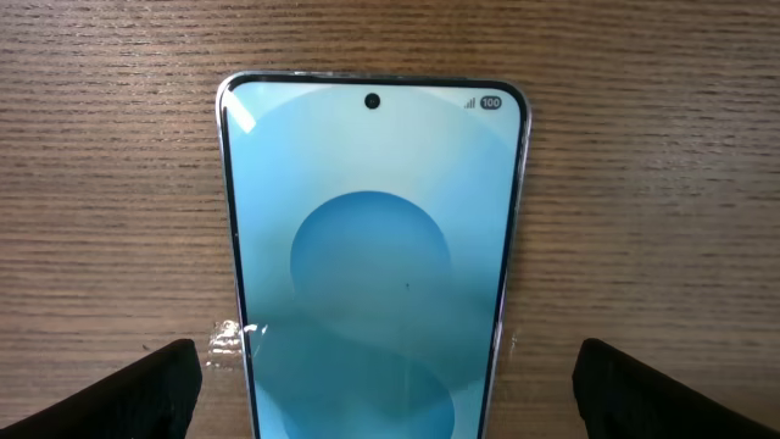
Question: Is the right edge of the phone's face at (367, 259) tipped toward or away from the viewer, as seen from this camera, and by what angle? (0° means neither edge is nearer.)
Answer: 3° toward the viewer.

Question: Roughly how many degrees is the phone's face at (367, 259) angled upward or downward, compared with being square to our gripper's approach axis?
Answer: 8° upward.

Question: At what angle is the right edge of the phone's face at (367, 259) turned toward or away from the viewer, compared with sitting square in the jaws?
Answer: 0°.

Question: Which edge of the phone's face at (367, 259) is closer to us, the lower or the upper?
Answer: The upper edge.

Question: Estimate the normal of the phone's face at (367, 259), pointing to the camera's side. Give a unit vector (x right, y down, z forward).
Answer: x=0.00, y=0.31, z=-0.95

